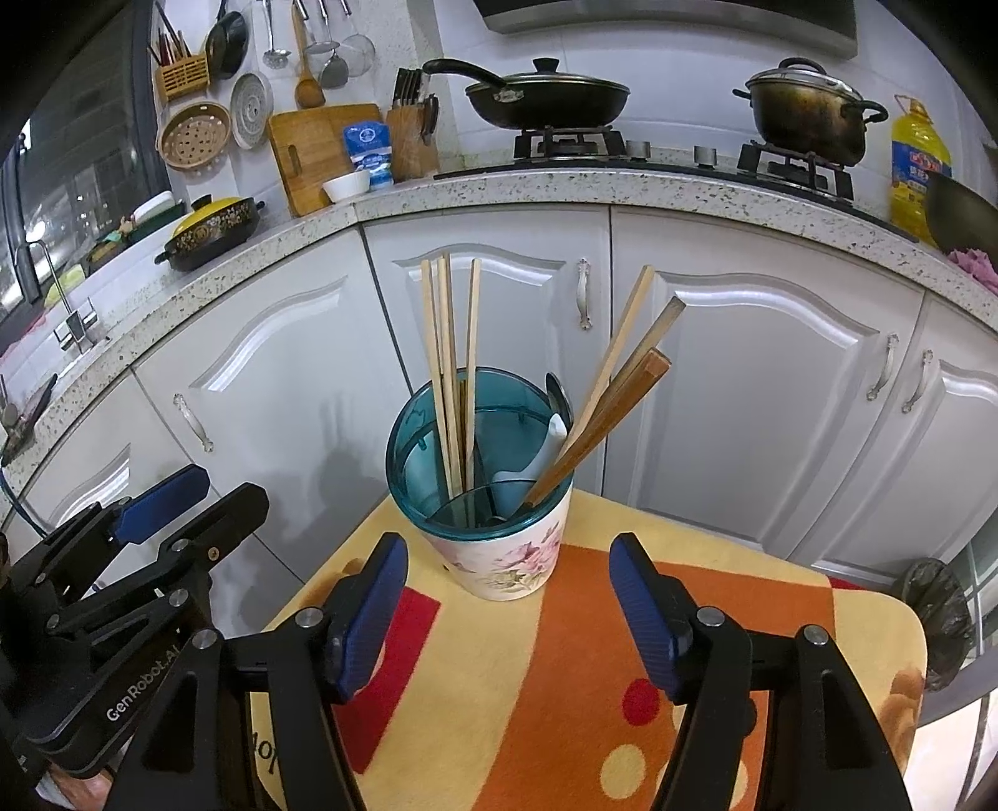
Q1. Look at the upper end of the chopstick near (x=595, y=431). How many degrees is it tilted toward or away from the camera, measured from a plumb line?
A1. 4 degrees toward

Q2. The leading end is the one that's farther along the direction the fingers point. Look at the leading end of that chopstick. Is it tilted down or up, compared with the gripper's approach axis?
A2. down

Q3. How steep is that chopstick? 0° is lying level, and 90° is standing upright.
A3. 59 degrees

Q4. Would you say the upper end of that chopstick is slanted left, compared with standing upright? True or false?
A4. false

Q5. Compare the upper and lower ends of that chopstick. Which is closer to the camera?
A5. upper

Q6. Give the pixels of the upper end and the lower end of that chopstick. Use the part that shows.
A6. (x=663, y=354) and (x=525, y=506)

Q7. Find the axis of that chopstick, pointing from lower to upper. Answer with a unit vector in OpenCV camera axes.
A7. x=0.38, y=-0.64, z=-0.67

